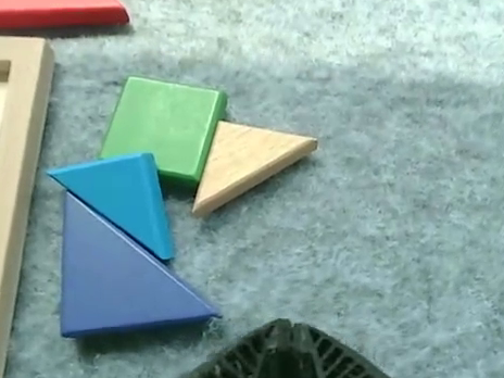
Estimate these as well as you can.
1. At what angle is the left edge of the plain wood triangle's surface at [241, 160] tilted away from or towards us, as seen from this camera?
Away by 5 degrees.
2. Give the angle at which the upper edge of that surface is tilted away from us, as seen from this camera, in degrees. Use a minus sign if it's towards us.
25
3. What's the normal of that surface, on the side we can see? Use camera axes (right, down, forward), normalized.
x=-0.06, y=-0.37, z=-0.93
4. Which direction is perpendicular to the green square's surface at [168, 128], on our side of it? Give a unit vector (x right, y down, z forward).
x=-0.15, y=-0.40, z=-0.91
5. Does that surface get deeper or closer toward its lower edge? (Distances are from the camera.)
Closer.
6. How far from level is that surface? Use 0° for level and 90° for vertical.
4 degrees.
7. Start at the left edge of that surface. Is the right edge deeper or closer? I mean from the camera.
Closer.
